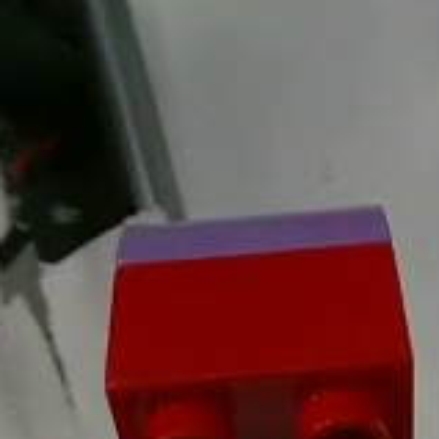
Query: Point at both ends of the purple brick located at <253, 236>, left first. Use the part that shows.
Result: <115, 247> and <389, 225>
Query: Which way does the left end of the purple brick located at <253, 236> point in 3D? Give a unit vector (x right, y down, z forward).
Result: (-0.99, 0.09, 0.06)
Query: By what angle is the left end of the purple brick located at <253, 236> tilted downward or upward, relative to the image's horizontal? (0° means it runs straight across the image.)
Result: Down by 5°
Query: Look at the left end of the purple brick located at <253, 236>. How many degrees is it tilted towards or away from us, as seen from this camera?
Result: Away by 2°
